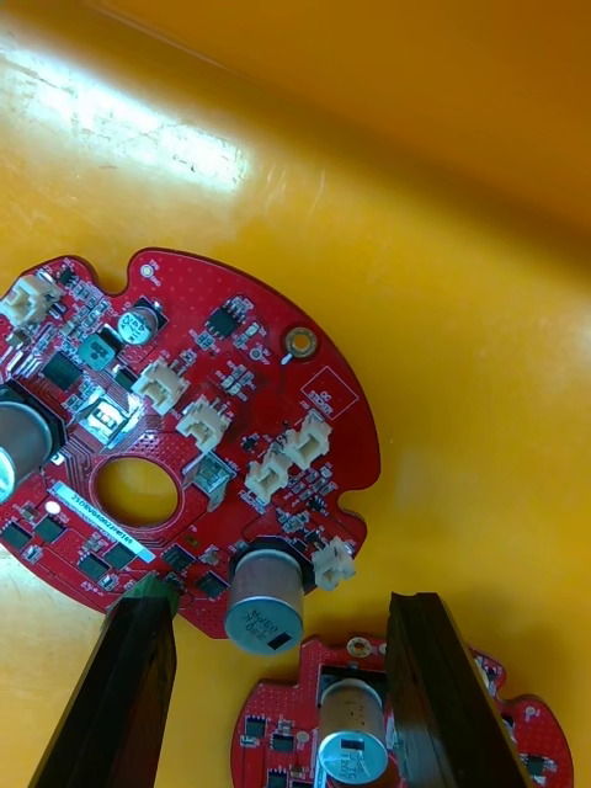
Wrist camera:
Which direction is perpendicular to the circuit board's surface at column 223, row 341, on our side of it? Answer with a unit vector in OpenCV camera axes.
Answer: (0.09, 0.27, -0.96)
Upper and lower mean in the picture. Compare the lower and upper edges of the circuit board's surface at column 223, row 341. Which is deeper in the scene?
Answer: lower
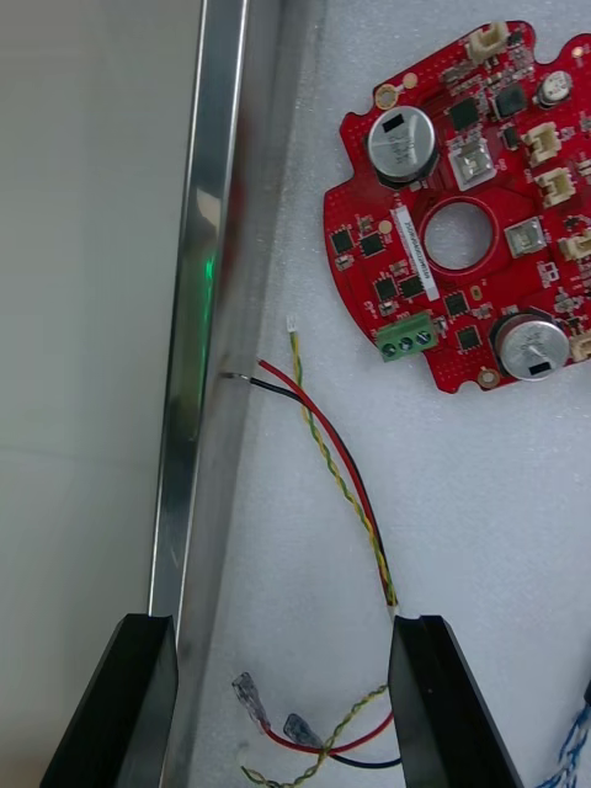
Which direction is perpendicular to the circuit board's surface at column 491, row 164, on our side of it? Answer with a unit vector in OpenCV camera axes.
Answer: (-0.27, 0.31, -0.91)
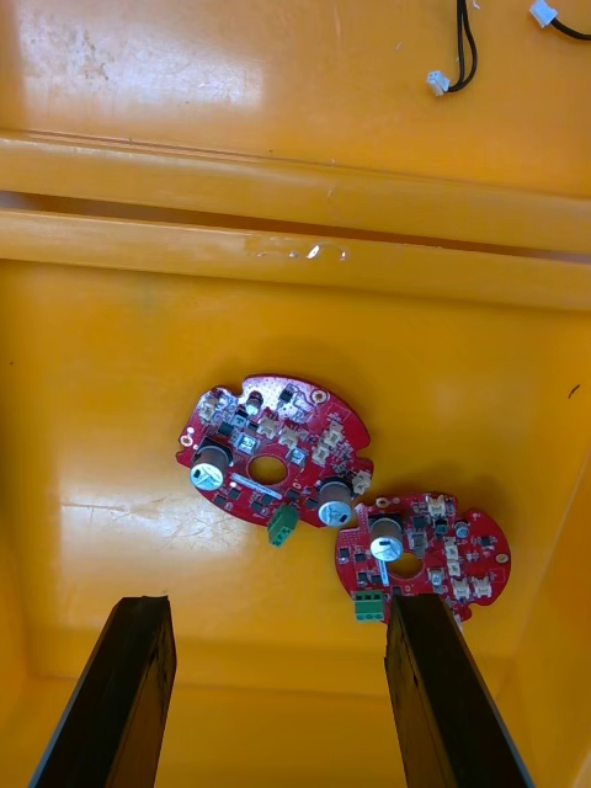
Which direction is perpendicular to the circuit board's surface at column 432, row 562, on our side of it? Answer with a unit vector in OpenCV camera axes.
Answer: (-0.08, 0.37, -0.93)
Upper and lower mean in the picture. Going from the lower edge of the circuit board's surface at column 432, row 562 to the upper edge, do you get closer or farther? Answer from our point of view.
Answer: closer
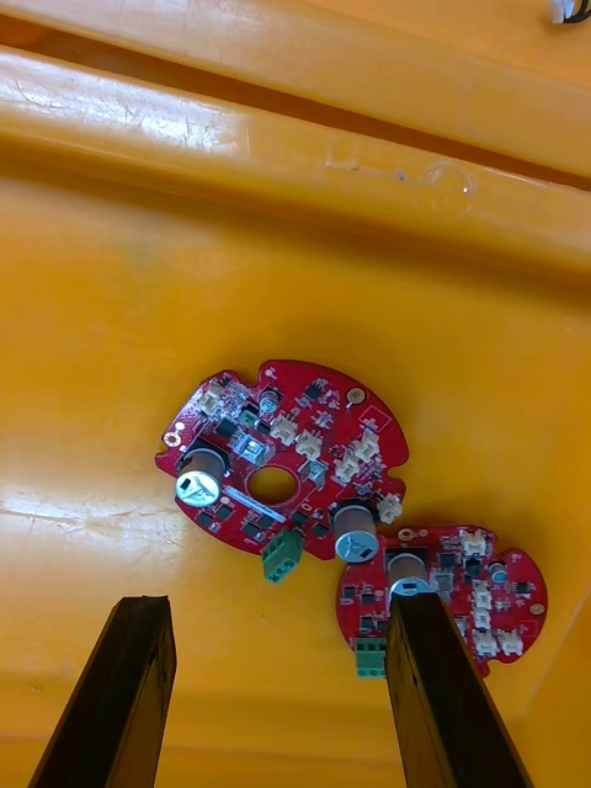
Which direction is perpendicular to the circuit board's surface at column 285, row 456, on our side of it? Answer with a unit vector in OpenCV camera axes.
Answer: (0.02, 0.47, -0.88)
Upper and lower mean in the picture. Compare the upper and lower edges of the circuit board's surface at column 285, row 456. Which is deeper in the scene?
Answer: lower
